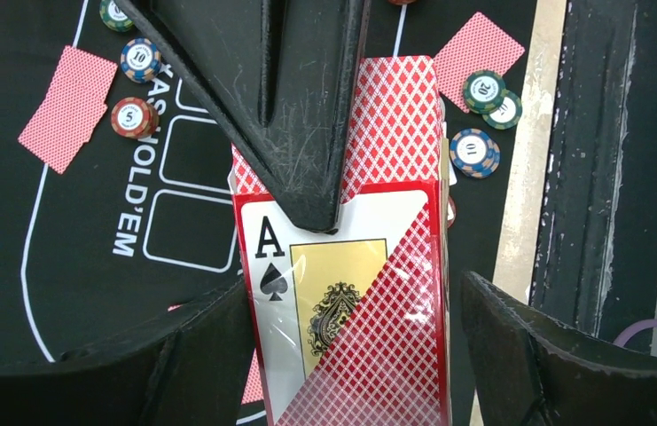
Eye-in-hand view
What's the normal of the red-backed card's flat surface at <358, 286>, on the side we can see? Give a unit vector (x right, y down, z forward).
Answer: (-0.21, 0.10, -0.97)
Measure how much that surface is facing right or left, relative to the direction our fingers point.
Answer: 7° left
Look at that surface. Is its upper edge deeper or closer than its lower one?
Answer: closer
